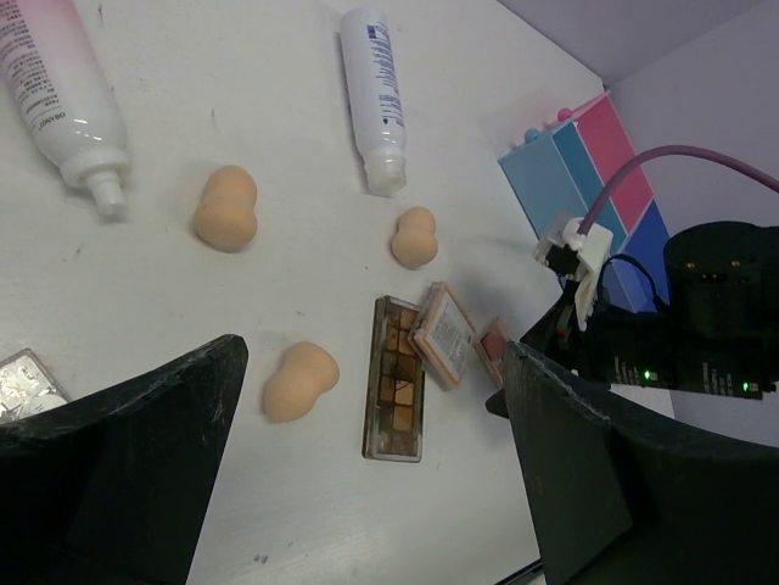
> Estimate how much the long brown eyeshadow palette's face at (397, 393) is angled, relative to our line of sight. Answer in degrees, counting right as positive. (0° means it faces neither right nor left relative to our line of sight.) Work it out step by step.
Normal (right, down, forward): [0.65, -0.20, -0.73]
Result: 41
